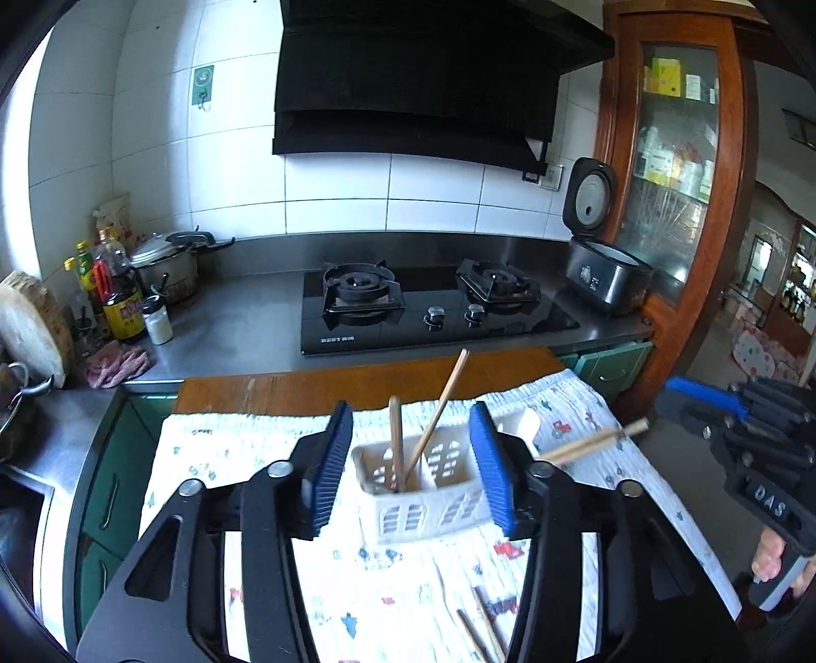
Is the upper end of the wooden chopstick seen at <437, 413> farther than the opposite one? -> no
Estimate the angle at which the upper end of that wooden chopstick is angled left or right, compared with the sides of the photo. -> right by 26°
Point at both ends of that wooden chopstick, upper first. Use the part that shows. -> <467, 349> and <406, 475>
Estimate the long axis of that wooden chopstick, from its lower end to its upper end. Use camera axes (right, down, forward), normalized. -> [0.39, -0.91, -0.11]
